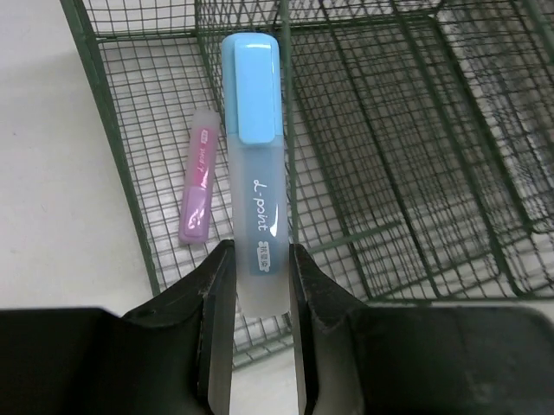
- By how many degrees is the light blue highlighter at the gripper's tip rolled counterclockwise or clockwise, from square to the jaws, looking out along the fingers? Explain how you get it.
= Ends: upper (247, 32); lower (265, 317)
Axis, lower to upper (right, down, forward): x=-0.05, y=-0.99, z=-0.12
Fingers: x=0.00, y=-0.77, z=0.64
Result: 4° counterclockwise
